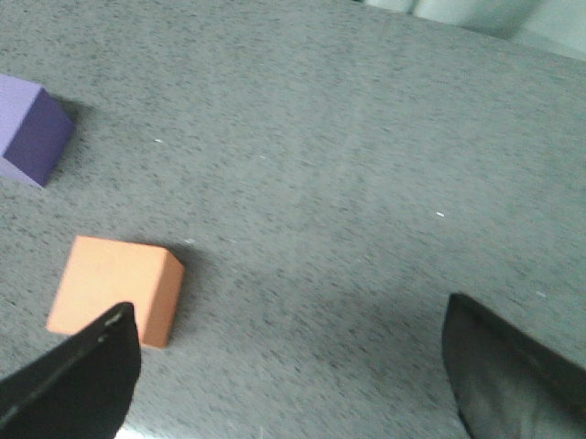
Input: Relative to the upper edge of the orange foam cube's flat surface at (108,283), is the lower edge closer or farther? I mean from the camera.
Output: Closer
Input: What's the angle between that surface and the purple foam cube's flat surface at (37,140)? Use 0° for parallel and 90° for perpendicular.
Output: 89°
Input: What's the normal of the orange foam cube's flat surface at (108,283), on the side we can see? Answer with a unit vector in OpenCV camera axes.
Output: x=0.03, y=-0.31, z=-0.95
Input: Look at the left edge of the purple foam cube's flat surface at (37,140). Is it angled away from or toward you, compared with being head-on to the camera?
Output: Toward me
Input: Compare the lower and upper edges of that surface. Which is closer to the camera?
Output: The upper edge
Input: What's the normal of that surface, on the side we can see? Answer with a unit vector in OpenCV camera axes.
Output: x=0.96, y=0.29, z=-0.04
